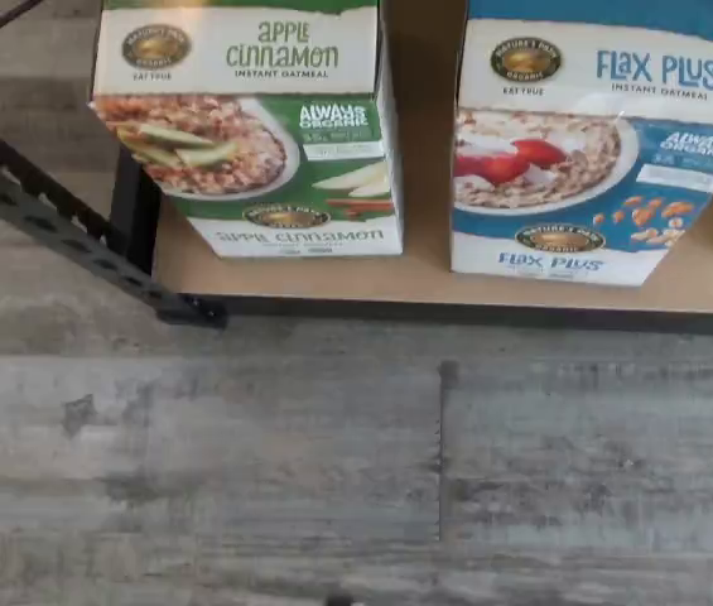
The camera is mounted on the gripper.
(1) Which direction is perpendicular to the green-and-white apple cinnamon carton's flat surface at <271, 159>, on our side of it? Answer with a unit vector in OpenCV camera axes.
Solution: [-0.02, 0.96, -0.28]
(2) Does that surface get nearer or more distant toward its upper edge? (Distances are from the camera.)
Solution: Nearer.
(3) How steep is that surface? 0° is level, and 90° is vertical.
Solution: 86°.
